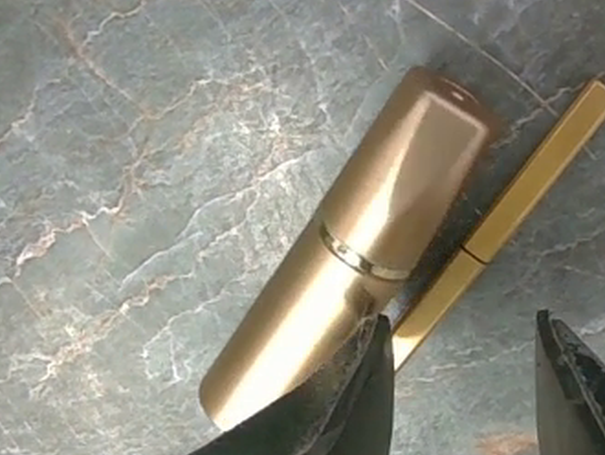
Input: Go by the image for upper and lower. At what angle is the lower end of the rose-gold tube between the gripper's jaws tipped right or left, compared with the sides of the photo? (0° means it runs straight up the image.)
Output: 36 degrees left.
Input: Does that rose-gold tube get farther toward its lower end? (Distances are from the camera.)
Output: Yes.
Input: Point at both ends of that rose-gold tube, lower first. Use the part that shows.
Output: 221,428 and 467,92
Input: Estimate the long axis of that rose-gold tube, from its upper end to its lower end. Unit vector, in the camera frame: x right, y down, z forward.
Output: [-0.52, 0.76, 0.39]
